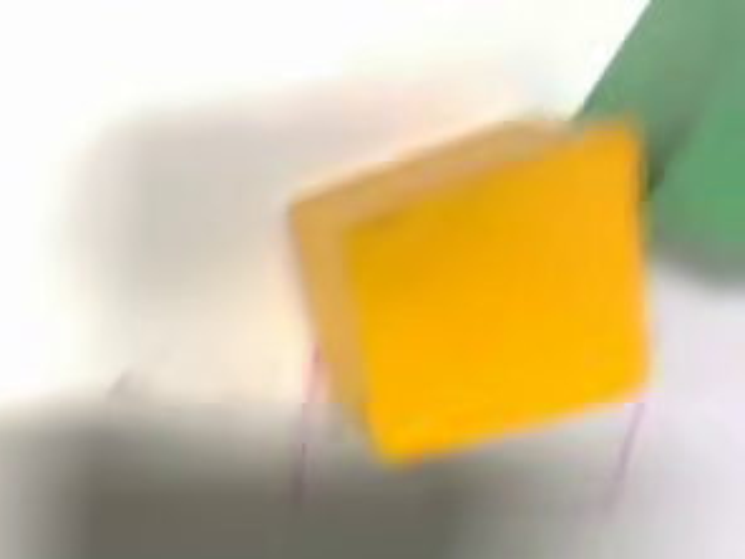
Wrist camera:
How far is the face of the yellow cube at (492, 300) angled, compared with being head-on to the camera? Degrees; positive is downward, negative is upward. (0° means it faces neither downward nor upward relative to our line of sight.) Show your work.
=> Normal (right, down, forward): [0.24, 0.14, -0.96]
Result: 10
